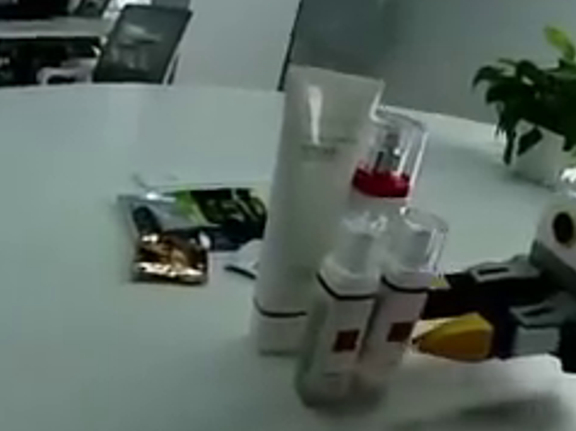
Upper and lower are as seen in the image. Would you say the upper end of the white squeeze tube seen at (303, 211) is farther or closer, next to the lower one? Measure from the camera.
Closer.

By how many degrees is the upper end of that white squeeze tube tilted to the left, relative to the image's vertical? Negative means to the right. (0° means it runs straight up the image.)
-14

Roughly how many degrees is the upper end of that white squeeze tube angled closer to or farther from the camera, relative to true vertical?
Farther by 2°.

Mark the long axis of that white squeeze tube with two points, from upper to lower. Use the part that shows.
(340, 70) and (269, 354)

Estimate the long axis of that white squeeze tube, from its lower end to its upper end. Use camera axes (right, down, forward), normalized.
x=0.21, y=-0.91, z=-0.35

